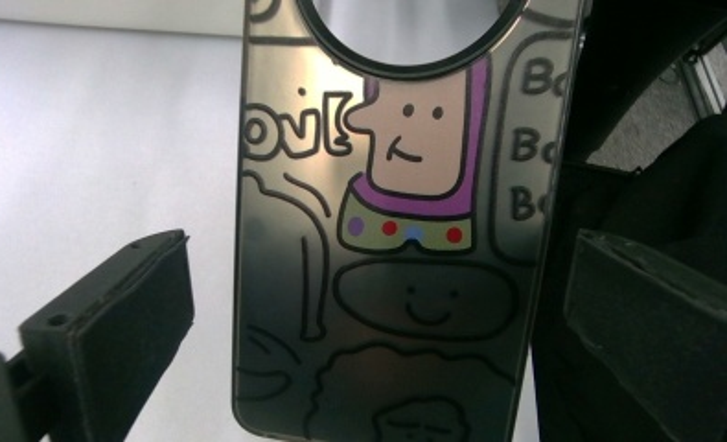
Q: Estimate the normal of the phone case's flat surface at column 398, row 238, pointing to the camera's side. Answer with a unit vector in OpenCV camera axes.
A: [-0.03, 0.18, -0.98]
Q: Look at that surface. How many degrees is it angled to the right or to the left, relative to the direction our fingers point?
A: left by 6 degrees
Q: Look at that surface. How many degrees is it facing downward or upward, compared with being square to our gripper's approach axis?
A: up by 7 degrees
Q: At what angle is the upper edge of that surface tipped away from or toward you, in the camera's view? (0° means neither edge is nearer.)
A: toward by 13 degrees
